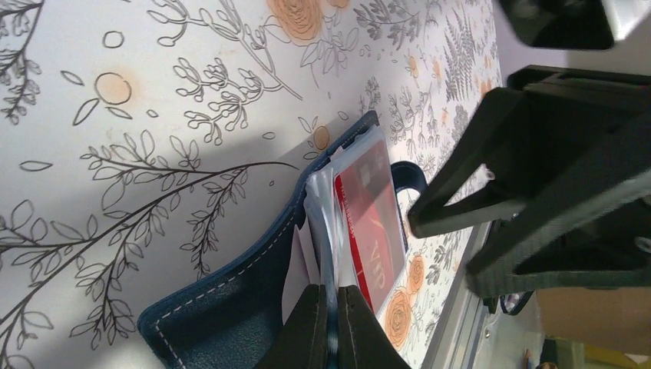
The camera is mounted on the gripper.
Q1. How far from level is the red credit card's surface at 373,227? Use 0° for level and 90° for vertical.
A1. 2°

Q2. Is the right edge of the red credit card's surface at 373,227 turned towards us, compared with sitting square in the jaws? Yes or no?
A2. no

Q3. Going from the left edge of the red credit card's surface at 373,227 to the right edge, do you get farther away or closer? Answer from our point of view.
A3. farther away

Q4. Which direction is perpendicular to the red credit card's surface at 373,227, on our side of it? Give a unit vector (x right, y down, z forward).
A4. x=0.81, y=-0.04, z=-0.59

